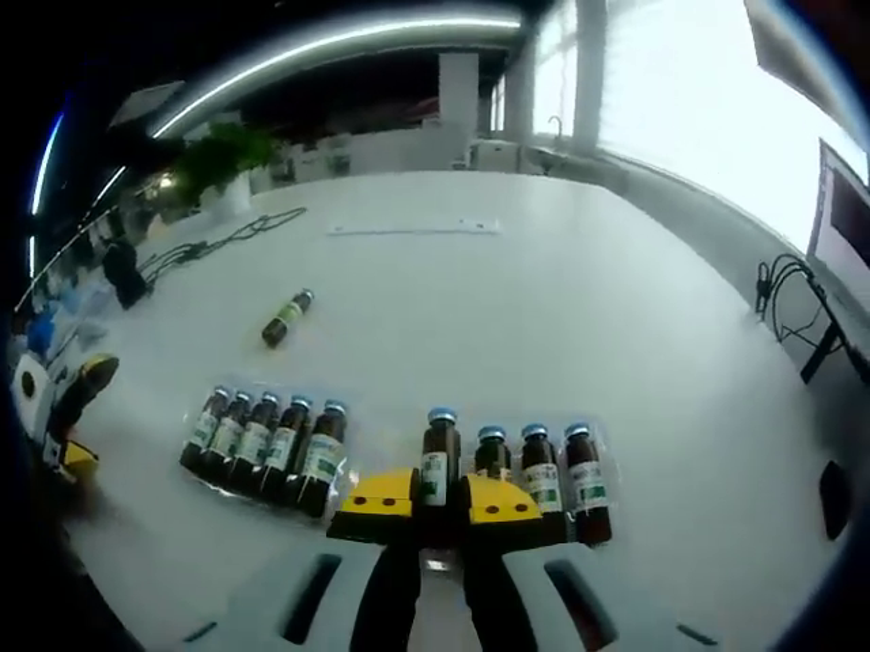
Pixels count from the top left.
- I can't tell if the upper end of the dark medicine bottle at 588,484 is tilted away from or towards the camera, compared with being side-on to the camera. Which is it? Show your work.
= Ends: upper 574,424; lower 598,544
Axis, lower to upper (right, down, forward): [0.08, -0.61, 0.79]
Result: Away from the camera.
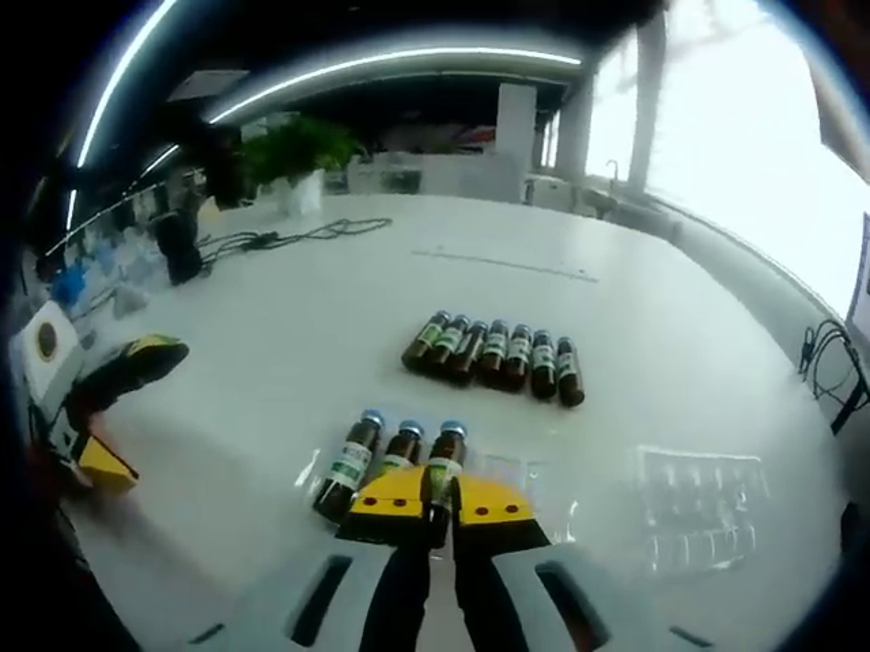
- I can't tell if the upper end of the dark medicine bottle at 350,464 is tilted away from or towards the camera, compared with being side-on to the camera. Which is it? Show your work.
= Ends: upper 376,410; lower 326,518
Axis, lower to upper (right, down, forward): [0.23, -0.54, 0.81]
Result: Away from the camera.
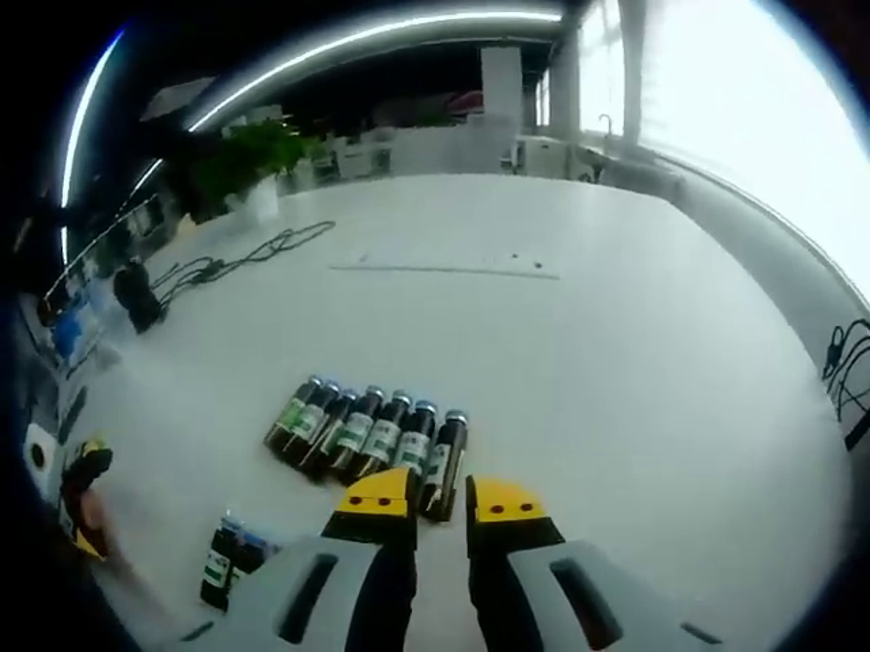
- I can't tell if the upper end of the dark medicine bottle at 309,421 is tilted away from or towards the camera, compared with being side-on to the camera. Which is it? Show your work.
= Ends: upper 332,381; lower 288,462
Axis, lower to upper (right, down, forward): [0.27, -0.66, 0.70]
Result: Away from the camera.
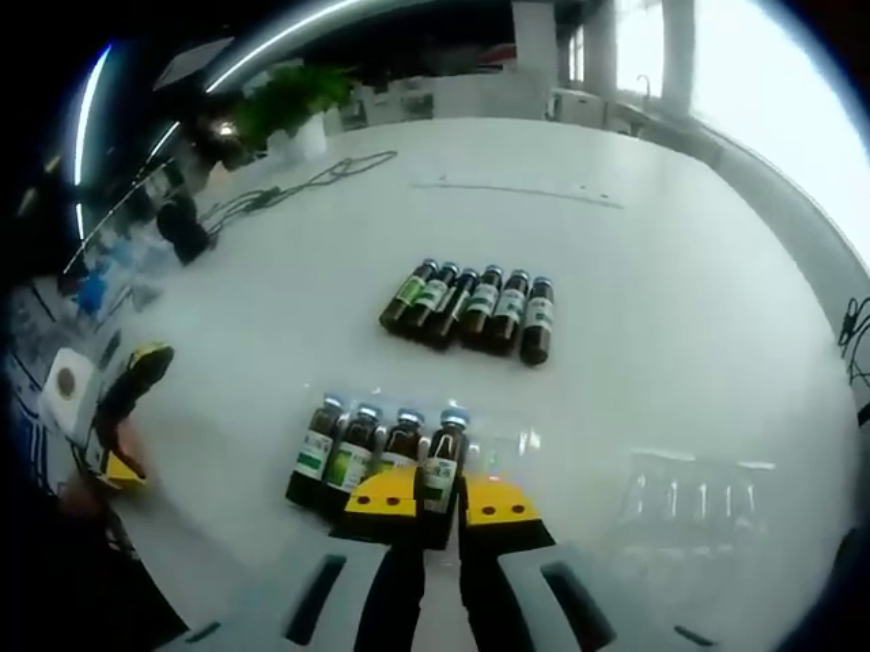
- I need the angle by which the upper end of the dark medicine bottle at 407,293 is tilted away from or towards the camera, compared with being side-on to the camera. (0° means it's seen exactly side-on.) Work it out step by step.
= Ends: upper 432,259; lower 383,327
Axis, lower to upper (right, down, forward): [0.45, -0.75, 0.49]
Result: Away from the camera by 32°.
